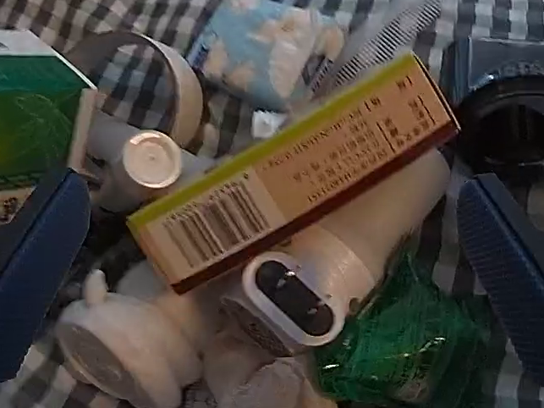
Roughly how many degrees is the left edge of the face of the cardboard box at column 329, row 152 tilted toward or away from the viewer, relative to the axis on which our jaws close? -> away by 2 degrees
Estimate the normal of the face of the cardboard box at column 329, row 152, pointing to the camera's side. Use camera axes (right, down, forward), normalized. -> (-0.03, 0.22, -0.98)
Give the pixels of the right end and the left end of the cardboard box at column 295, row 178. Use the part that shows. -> column 436, row 86 and column 150, row 262
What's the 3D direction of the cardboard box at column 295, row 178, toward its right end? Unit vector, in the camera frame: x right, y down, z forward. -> (0.85, -0.52, -0.12)
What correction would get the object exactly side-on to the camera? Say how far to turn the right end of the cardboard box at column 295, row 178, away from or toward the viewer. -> turn it away from the viewer by 4 degrees
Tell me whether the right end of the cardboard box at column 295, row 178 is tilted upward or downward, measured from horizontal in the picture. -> up
